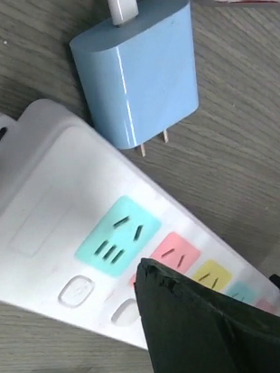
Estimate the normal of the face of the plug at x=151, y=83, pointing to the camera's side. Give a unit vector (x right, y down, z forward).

(0.58, 0.43, -0.69)

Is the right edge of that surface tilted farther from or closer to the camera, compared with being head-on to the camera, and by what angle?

farther by 39°

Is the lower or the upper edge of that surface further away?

lower

